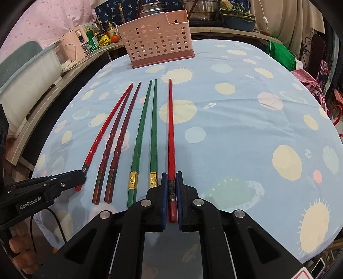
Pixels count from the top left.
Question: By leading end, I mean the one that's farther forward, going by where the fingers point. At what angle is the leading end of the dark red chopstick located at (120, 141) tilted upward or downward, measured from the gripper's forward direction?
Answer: Upward by 40°.

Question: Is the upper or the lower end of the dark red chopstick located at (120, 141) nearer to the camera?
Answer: The lower end.

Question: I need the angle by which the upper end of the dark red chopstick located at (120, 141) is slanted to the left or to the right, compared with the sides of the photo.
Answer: To the right by 15°.

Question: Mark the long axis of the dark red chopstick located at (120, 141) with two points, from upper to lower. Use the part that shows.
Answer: (140, 82) and (107, 203)

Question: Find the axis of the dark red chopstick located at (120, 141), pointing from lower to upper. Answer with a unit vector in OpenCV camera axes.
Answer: (0.01, -0.80, 0.60)

